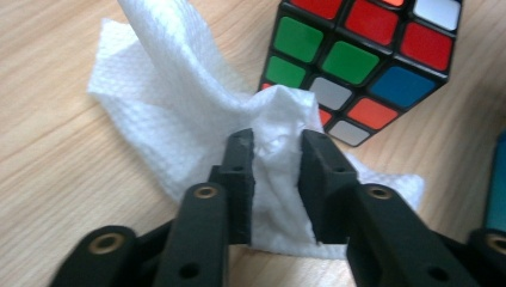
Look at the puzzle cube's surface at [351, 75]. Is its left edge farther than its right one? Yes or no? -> yes
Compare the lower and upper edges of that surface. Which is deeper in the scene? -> the lower edge
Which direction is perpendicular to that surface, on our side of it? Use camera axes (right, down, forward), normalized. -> x=-0.44, y=0.79, z=-0.42
